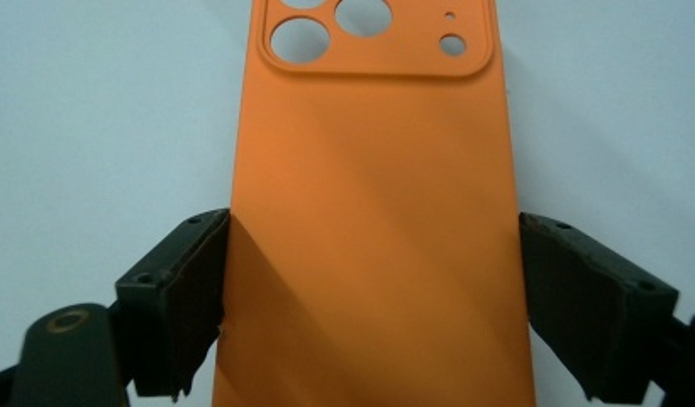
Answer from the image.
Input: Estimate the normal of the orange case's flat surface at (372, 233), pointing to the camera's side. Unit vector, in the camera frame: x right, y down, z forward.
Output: (0.01, -0.23, -0.97)
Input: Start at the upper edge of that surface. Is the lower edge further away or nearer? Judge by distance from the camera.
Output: Nearer
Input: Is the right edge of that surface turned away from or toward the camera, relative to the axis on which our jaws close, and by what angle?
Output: 2° toward the camera
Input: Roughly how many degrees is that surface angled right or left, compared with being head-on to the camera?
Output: 5° right
